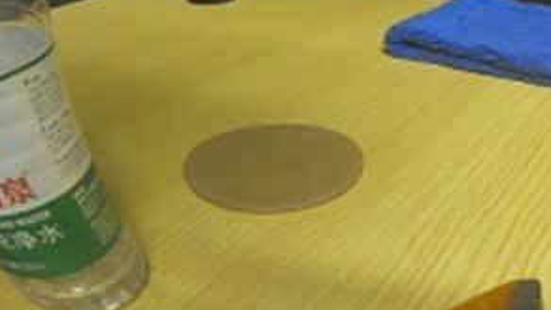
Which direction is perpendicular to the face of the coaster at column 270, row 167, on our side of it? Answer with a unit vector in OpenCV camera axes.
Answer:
[-0.11, -0.85, -0.52]
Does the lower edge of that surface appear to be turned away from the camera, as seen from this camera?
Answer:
no
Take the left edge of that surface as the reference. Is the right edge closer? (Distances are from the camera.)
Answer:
yes
